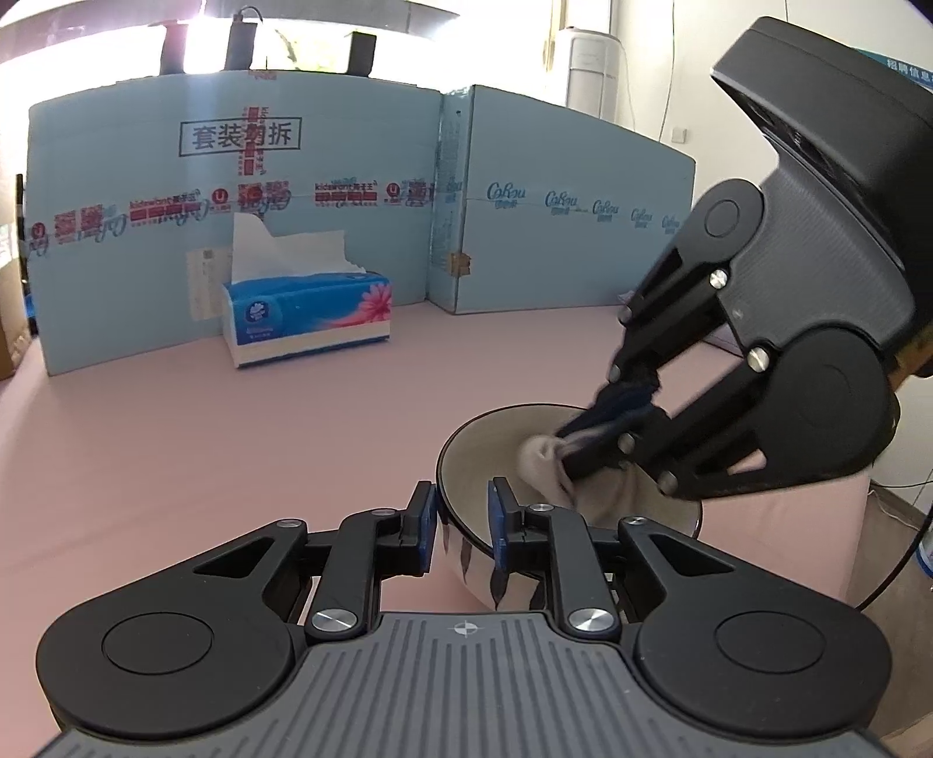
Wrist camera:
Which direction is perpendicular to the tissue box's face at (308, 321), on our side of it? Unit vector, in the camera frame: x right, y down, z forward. [0.61, 0.36, -0.71]
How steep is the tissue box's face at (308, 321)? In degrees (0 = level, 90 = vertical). 88°
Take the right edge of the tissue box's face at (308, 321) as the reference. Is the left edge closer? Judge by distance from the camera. Yes
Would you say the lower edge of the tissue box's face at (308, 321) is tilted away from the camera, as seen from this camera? Yes
